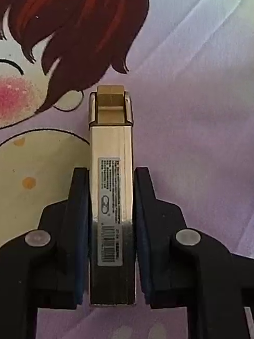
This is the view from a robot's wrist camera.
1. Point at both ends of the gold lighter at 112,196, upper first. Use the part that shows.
110,86 and 114,305
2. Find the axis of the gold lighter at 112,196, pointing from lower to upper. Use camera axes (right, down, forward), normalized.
(-0.03, -0.97, 0.23)
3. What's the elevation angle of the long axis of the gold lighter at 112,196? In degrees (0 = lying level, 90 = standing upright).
1°
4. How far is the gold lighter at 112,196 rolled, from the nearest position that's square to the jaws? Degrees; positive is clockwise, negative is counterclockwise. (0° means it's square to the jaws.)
-1
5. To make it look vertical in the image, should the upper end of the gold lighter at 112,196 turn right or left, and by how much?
Turn it right by 1°
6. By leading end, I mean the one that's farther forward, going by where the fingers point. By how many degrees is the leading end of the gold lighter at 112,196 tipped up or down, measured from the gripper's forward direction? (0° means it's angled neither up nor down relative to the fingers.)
Up by 48°
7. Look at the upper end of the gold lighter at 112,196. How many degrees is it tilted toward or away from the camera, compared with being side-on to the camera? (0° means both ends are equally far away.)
Away from the camera by 10°
